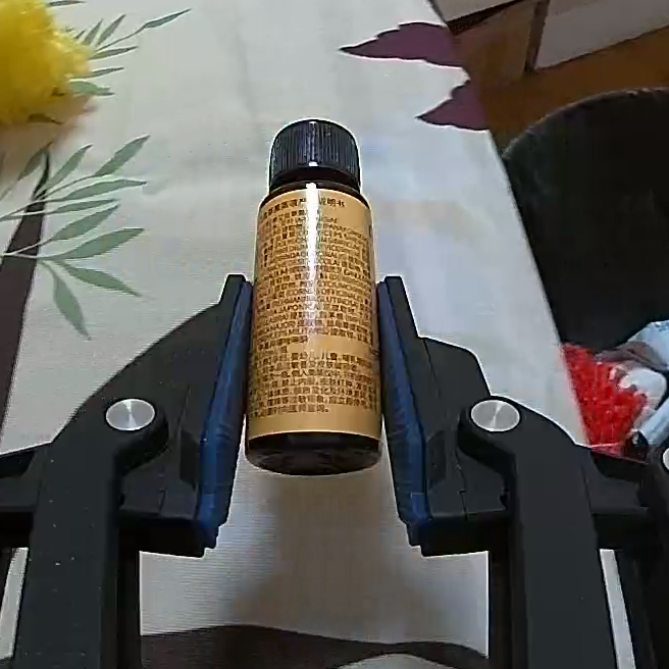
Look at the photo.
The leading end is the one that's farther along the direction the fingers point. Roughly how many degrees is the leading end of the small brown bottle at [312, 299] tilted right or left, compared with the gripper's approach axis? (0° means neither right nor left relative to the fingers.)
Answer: right by 1 degree
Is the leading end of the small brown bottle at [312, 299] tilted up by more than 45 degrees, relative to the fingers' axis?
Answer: no
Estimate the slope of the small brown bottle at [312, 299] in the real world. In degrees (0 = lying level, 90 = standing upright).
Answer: 3 degrees
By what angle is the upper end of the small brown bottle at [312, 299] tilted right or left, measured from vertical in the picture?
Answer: right by 2 degrees
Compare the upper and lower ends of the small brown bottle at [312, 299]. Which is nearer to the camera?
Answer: lower
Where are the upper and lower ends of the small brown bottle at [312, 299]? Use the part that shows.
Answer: [317, 120] and [308, 476]
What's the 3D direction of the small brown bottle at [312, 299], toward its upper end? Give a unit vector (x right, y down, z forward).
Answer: (0.01, -0.92, 0.40)
